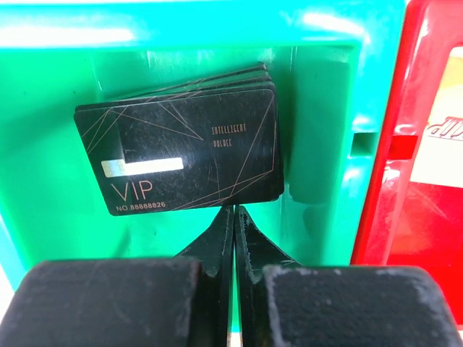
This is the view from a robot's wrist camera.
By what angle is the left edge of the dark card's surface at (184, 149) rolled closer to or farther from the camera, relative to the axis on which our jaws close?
Farther by 1 degree.
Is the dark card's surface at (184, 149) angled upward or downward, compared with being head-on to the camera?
Down.
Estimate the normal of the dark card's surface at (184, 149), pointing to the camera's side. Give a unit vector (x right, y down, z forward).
[-0.03, 0.44, -0.90]
